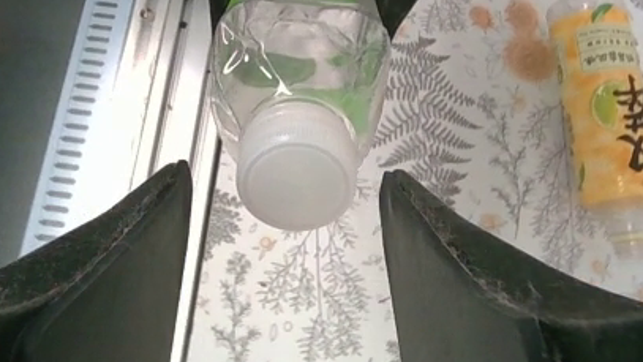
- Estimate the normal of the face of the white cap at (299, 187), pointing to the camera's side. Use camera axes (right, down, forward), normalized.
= [0.10, 0.58, -0.81]
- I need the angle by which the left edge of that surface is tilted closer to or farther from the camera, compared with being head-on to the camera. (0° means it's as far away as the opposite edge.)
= Closer to the camera by 5°
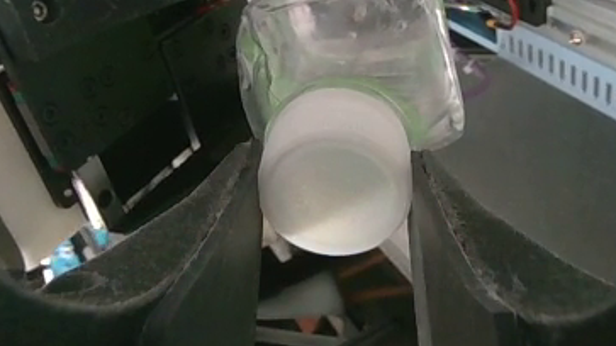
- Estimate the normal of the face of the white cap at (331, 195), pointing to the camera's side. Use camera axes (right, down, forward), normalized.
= [0.01, 0.43, -0.90]
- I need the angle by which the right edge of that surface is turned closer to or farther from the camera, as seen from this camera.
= Farther from the camera by 3°
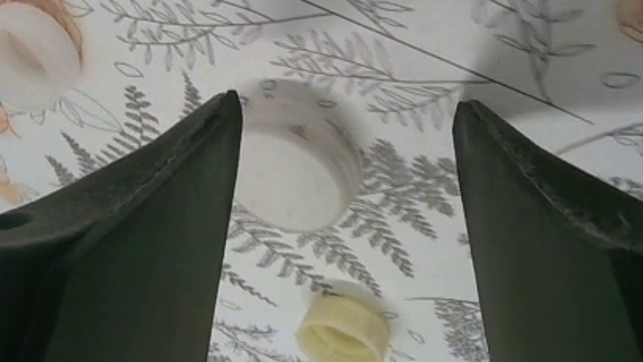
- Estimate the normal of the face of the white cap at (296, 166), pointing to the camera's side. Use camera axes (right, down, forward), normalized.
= [-0.41, 0.62, -0.67]
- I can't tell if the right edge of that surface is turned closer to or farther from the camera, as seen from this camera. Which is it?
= Closer to the camera
